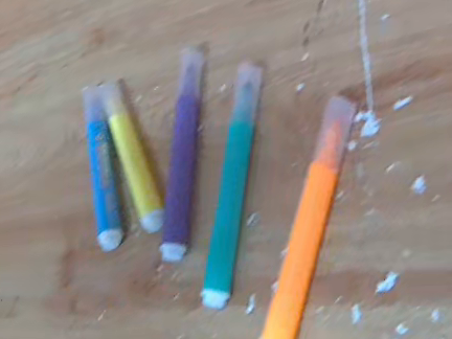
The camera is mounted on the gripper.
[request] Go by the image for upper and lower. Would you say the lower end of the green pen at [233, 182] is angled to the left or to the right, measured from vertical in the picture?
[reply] left
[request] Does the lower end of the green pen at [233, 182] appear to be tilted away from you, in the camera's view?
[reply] no
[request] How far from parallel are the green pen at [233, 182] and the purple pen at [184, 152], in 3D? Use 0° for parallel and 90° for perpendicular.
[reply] 9 degrees
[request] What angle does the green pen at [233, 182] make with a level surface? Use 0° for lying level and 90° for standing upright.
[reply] 0 degrees
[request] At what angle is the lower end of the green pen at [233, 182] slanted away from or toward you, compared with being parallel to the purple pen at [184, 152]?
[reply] away by 6 degrees
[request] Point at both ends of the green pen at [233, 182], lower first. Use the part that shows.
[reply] [214, 308] and [251, 62]
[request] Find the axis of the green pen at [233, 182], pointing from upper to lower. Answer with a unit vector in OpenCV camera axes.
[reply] x=-0.16, y=0.93, z=-0.33
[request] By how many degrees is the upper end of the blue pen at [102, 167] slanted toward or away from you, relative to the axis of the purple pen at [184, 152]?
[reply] away by 16 degrees
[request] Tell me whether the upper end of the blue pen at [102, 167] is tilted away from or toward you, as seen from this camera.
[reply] away
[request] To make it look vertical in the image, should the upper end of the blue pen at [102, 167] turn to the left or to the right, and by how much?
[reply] turn it right by 7 degrees
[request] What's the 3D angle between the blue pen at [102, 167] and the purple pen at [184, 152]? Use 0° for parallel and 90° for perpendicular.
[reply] 21 degrees
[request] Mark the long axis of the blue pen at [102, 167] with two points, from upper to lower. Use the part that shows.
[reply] [92, 86] and [113, 250]
